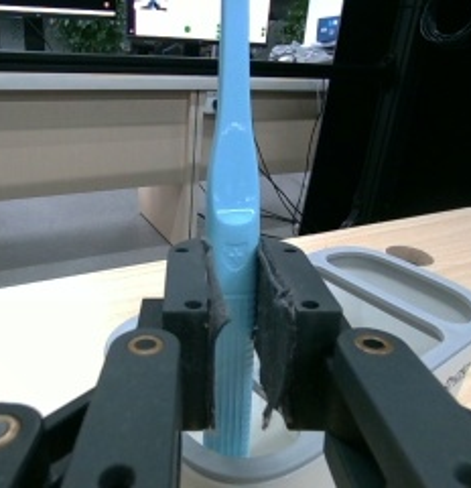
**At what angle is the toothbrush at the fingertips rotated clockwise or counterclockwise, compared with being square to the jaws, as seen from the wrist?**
2 degrees counterclockwise

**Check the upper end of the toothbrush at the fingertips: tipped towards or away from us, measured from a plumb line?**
away from us

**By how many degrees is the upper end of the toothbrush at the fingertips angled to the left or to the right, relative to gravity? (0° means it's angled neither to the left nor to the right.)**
6 degrees to the left

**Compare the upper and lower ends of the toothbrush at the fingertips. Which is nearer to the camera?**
the upper end

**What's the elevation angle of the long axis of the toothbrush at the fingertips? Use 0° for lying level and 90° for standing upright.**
75 degrees

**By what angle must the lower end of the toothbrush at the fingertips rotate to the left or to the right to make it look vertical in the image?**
0 degrees

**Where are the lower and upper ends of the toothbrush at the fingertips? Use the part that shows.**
(236, 456) and (233, 0)

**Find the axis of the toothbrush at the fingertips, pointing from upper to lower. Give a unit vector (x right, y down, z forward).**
(0.01, 0.98, 0.18)

